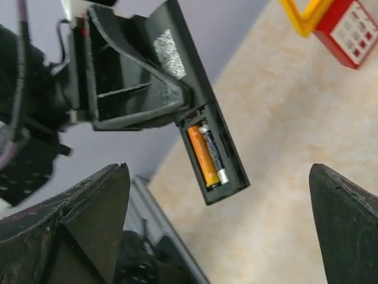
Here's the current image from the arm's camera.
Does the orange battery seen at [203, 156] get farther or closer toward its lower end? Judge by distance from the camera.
closer
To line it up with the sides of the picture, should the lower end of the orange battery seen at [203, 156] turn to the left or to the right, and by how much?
turn it 21 degrees left
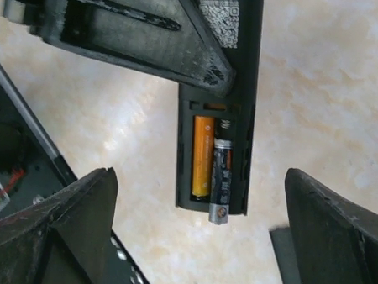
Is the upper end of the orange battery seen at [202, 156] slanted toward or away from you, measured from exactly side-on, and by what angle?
17 degrees toward
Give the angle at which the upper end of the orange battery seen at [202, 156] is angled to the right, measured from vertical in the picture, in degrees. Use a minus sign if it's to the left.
3
